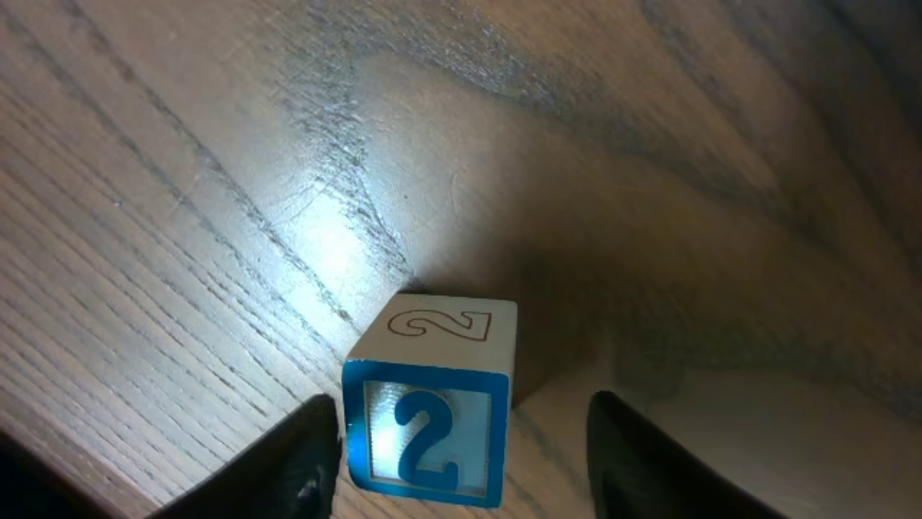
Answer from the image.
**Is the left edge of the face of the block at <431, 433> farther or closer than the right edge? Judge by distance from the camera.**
Farther.

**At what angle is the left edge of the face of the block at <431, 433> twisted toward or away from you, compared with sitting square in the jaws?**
9° away.

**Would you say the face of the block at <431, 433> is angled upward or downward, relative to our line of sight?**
Down.

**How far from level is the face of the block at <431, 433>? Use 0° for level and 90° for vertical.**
1°.

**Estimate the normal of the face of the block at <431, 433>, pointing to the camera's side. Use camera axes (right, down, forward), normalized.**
[-0.15, 0.32, -0.94]

